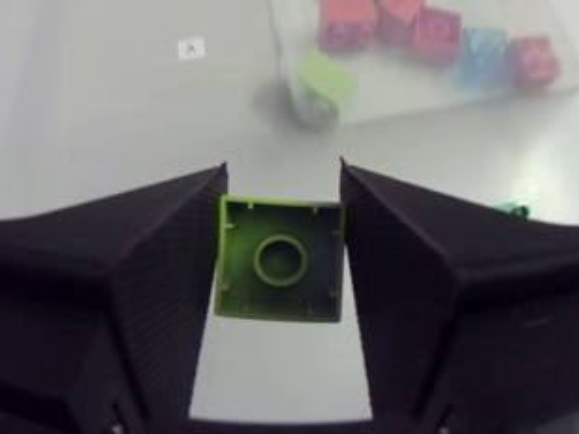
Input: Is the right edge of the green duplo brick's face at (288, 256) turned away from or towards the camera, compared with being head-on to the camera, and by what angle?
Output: 0°
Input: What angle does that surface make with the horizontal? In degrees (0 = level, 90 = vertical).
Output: 14°
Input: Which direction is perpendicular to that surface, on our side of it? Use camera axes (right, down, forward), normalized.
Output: x=-0.01, y=0.06, z=-1.00
